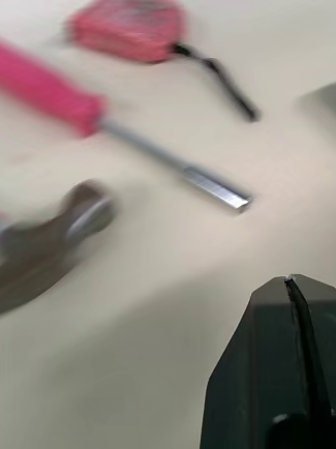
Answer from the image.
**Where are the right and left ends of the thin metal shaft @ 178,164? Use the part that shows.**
248,206 and 101,119

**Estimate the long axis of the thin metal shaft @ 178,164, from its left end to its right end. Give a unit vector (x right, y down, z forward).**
x=0.76, y=0.49, z=-0.43

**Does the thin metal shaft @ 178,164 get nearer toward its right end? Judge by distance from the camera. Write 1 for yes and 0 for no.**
1

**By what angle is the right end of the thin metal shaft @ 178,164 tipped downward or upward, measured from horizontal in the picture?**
30° down

